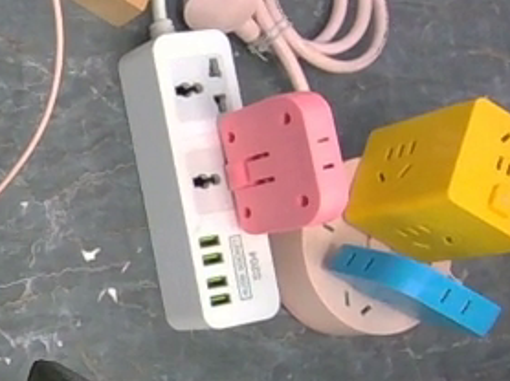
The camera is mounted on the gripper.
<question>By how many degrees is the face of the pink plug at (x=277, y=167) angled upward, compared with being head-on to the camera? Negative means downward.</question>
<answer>-10</answer>
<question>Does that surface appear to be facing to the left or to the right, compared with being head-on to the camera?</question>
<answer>Left</answer>
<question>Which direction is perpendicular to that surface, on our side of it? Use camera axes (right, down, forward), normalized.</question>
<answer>[-0.72, 0.13, -0.69]</answer>
